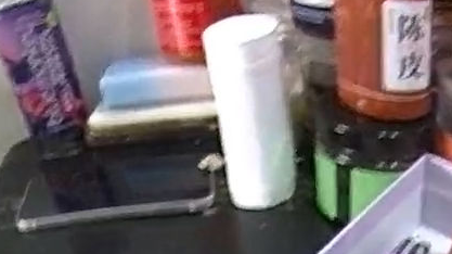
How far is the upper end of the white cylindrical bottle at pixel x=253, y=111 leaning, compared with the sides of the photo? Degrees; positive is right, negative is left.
-9
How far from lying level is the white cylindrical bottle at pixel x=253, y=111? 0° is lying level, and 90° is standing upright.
89 deg
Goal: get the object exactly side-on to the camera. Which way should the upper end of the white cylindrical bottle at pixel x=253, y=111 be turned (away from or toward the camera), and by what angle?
turn it 27 deg away from the camera
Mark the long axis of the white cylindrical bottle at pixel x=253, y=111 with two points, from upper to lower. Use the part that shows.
x=235, y=15 and x=267, y=208
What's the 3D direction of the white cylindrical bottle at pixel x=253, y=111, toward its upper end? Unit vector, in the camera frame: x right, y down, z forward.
[-0.12, -0.88, -0.46]
